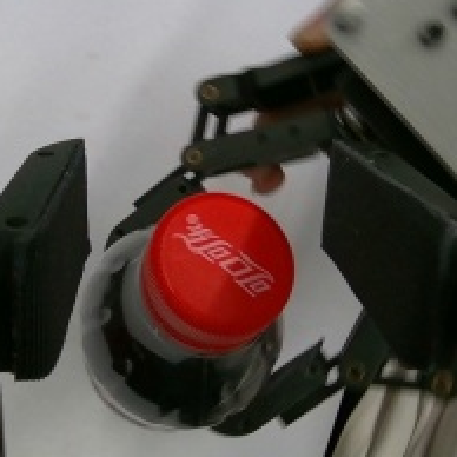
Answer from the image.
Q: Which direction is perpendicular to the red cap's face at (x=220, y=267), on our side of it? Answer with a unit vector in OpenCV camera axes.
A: [0.22, -0.33, -0.92]
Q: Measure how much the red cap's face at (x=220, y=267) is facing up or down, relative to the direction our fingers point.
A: up by 43°
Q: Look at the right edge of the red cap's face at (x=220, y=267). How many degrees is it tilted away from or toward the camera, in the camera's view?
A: away from the camera by 12°
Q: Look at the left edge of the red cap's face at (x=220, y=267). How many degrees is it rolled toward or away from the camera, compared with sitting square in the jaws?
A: toward the camera by 7°
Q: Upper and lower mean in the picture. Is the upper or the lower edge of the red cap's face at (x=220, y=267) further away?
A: the upper edge
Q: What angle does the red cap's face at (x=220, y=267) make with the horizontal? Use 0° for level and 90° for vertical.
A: 3°
